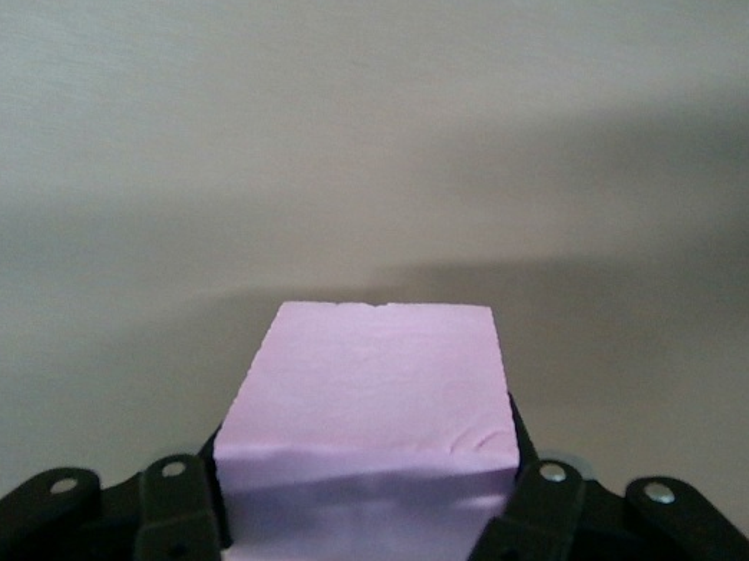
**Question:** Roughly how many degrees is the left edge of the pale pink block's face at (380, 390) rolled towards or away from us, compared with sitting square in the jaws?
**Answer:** 2 deg towards us

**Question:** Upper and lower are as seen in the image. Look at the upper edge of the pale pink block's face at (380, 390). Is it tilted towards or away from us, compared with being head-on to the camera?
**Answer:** away from us

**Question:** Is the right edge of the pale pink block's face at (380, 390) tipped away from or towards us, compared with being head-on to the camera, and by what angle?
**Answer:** 0 deg

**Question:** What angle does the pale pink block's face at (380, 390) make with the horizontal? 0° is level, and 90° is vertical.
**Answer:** 81 deg

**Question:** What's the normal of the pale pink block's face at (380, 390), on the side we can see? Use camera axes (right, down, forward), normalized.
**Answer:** (0.00, -0.89, -0.46)

